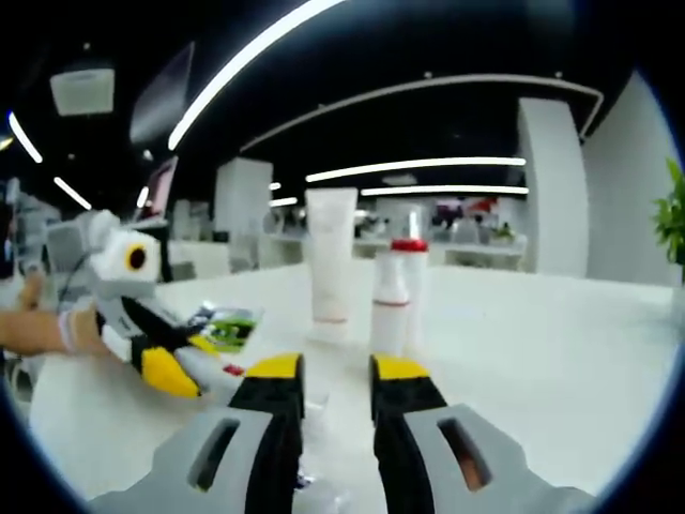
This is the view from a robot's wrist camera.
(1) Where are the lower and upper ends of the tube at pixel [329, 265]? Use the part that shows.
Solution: [331, 342] and [328, 189]
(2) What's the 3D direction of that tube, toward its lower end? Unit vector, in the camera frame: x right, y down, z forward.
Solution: (0.01, 1.00, 0.10)
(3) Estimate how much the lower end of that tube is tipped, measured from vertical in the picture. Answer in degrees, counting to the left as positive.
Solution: -1
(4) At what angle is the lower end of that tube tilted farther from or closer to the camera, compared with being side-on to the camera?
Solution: 9° farther
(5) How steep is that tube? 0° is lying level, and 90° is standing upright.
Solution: 89°
